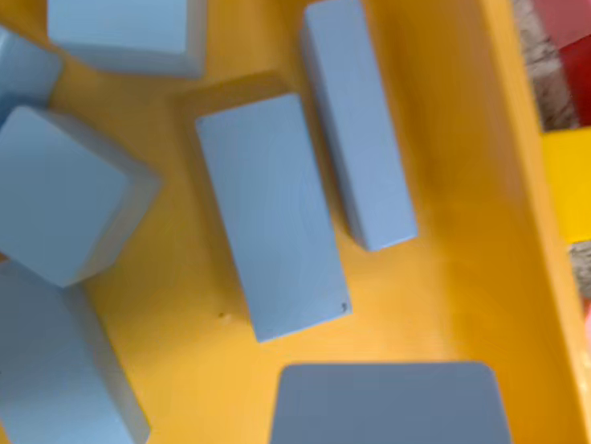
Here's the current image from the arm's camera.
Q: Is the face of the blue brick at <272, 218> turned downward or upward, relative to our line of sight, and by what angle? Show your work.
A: Normal (right, down, forward): [0.02, 0.09, -1.00]
Result: Downward by 5°
